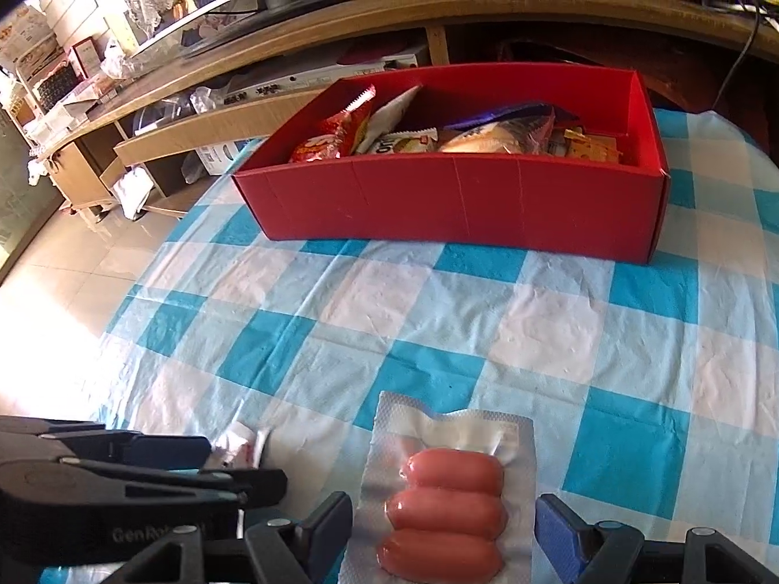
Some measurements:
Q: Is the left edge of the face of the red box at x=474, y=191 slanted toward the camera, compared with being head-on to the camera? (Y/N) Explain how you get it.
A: Normal (right, down, forward): x=-0.33, y=0.75, z=-0.57
Result: N
